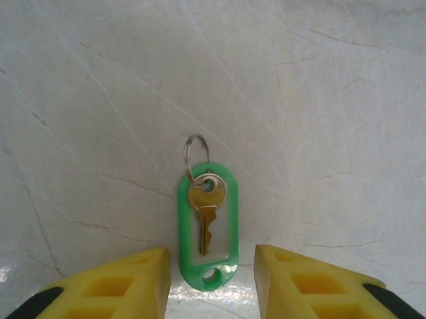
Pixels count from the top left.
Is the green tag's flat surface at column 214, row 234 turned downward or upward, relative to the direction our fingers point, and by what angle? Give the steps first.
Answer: Normal (right, down, forward): x=0.37, y=0.10, z=-0.93
Fingers: x=-0.02, y=-0.44, z=0.90
Result: 19 degrees up
